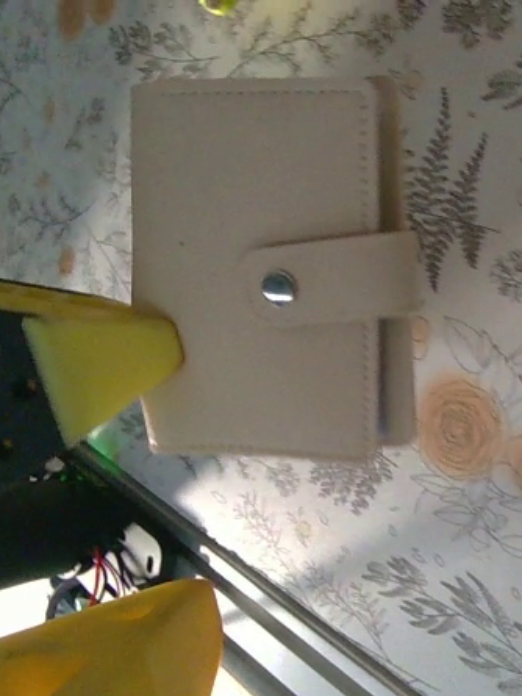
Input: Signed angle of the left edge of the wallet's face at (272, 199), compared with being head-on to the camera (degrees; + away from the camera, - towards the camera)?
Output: 23
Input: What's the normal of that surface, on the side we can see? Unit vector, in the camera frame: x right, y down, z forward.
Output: x=-0.40, y=0.20, z=-0.89
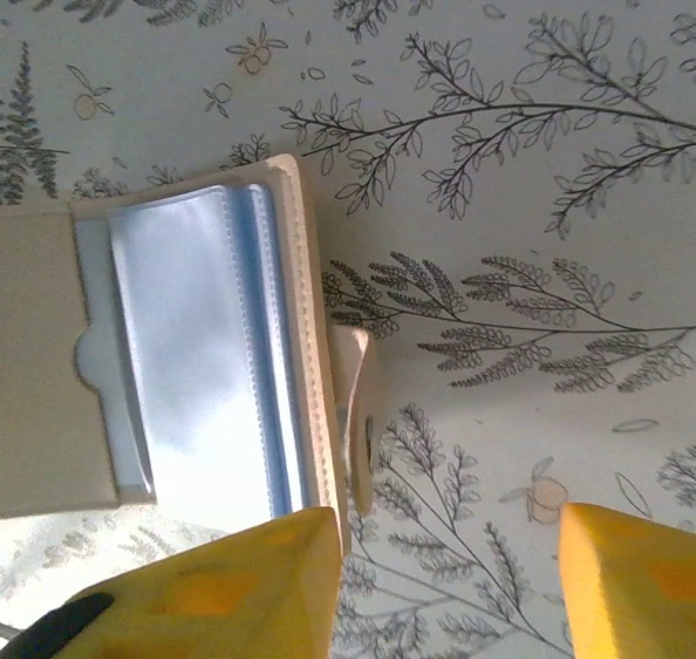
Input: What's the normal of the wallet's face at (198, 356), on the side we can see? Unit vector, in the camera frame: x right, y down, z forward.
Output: x=-0.62, y=0.21, z=-0.76
